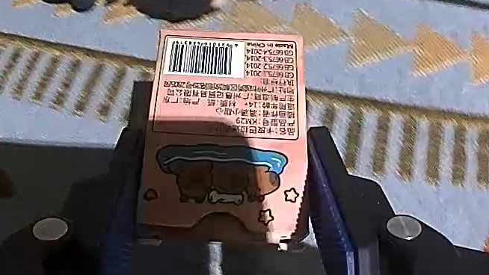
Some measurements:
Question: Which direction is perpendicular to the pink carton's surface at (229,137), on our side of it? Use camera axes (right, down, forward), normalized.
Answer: (0.02, -0.38, -0.93)

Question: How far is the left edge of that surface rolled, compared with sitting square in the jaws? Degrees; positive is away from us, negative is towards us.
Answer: 2

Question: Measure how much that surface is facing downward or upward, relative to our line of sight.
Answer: upward by 22 deg

